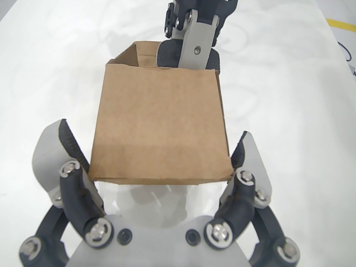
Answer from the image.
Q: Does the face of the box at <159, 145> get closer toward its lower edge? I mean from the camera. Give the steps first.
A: Normal (right, down, forward): (0.17, -0.32, -0.93)
Result: Yes
